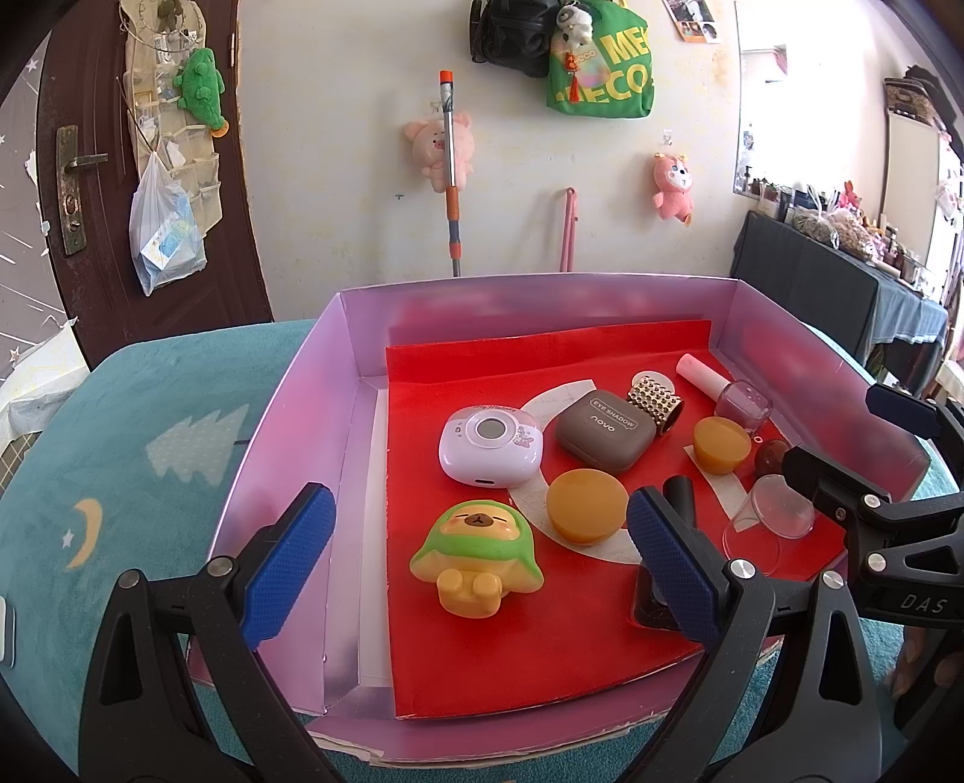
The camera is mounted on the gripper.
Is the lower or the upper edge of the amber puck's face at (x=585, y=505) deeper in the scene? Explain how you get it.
Normal (right, down, forward): (-0.02, -0.77, -0.63)
Result: The upper edge

